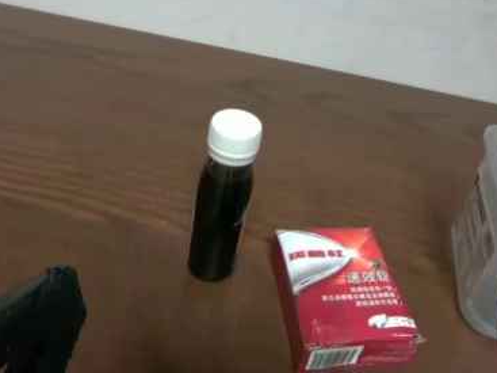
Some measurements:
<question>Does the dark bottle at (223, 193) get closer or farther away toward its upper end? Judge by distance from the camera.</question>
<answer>closer</answer>
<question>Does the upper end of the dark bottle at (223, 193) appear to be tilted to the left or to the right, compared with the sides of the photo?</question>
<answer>right</answer>
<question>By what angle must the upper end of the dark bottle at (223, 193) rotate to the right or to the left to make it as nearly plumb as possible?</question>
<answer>turn it 2 degrees left</answer>
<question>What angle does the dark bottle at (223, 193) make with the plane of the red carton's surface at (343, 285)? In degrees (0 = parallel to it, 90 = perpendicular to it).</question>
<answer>83 degrees</answer>
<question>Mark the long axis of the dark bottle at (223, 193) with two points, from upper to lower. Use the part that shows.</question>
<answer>(240, 110) and (206, 281)</answer>
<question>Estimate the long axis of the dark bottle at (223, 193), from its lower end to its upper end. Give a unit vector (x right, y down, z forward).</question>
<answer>x=0.18, y=-0.80, z=-0.57</answer>
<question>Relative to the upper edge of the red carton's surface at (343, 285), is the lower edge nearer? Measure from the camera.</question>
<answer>yes</answer>
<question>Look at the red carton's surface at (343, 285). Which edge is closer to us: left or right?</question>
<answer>left</answer>
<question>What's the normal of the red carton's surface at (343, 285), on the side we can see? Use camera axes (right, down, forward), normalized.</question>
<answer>x=0.09, y=-0.77, z=-0.63</answer>
